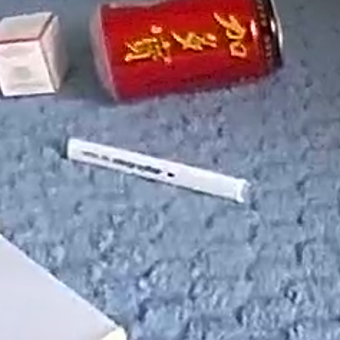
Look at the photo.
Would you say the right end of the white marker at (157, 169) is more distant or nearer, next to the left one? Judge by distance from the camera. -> Nearer
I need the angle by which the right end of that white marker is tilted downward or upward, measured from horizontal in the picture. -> Down by 14 degrees
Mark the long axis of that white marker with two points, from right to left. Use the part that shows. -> (249, 193) and (66, 147)
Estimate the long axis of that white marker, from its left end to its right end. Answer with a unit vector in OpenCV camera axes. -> x=0.84, y=0.21, z=-0.50
